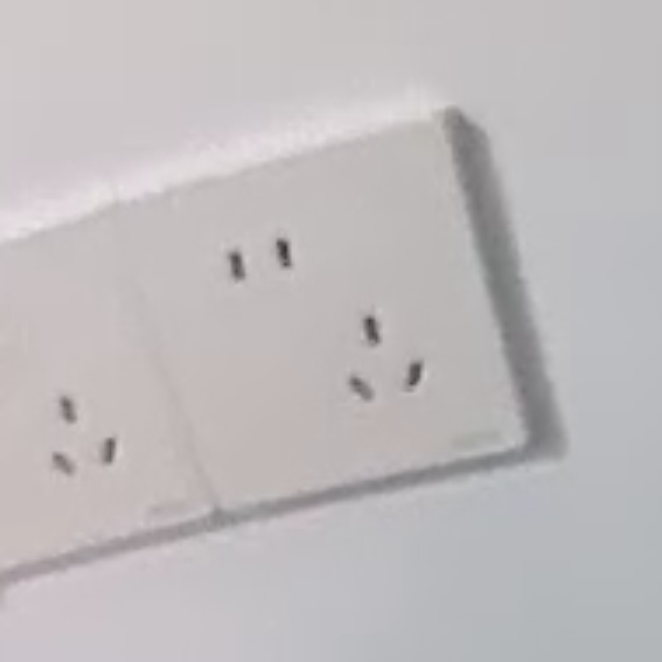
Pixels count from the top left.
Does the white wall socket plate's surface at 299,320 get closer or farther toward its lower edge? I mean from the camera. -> Farther
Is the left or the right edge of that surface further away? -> Left
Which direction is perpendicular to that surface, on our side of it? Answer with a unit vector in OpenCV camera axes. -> (-0.30, 0.38, -0.88)
